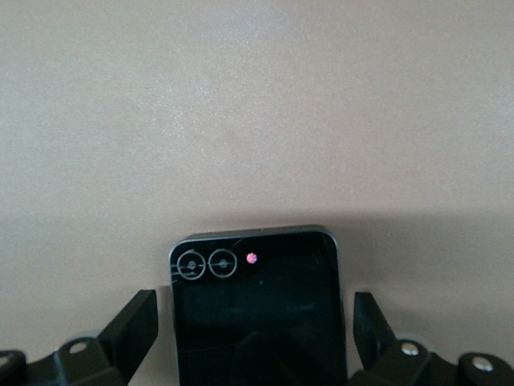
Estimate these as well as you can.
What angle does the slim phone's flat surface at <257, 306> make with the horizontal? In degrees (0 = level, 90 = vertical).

1 deg

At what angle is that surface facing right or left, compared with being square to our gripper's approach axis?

0 deg

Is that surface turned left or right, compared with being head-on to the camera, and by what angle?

4 deg left

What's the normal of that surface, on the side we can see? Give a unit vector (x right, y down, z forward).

[-0.07, 0.04, -1.00]

